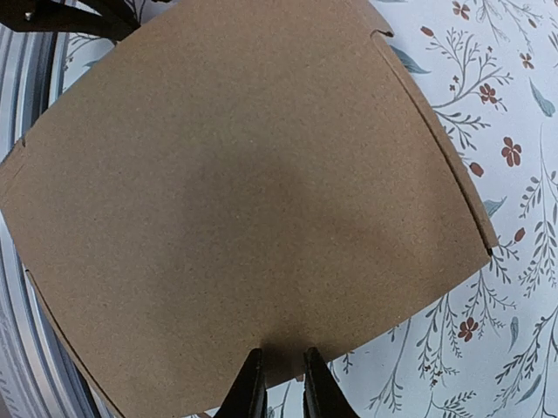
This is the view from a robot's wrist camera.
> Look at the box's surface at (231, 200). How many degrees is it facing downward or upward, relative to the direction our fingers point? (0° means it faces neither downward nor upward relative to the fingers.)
upward by 21°
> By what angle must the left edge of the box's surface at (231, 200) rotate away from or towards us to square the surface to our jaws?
turn it towards us by 2°
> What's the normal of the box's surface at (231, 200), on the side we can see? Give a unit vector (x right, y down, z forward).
[-0.05, 0.07, -1.00]
